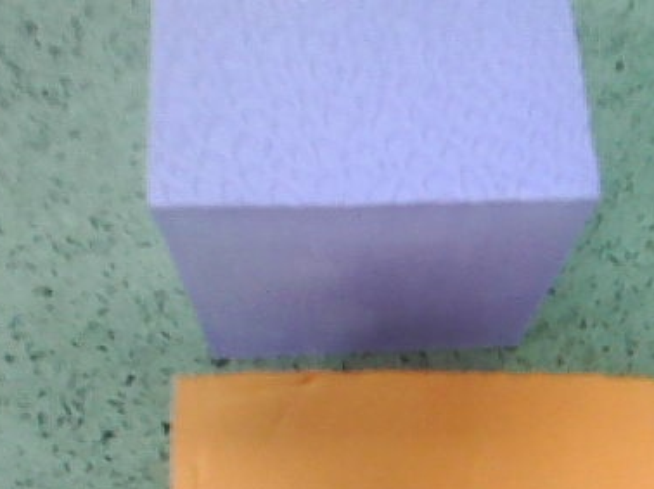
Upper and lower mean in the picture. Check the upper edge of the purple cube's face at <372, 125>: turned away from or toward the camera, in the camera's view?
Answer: away
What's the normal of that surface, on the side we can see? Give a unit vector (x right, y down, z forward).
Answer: (-0.03, -0.47, -0.88)
